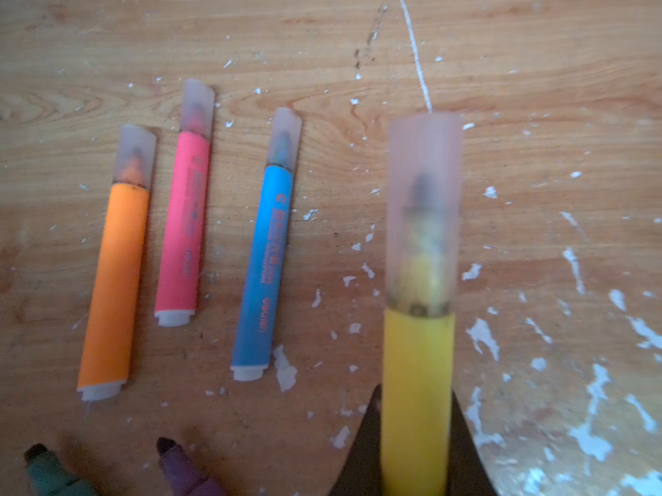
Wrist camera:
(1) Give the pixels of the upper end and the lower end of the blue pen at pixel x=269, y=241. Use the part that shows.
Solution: x=288, y=109 and x=248, y=380
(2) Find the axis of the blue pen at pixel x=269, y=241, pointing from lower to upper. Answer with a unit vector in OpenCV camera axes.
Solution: x=0.08, y=-0.96, z=0.27
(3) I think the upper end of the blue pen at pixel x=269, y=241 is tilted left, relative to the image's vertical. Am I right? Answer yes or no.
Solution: no
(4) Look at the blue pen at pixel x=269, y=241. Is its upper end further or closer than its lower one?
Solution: further
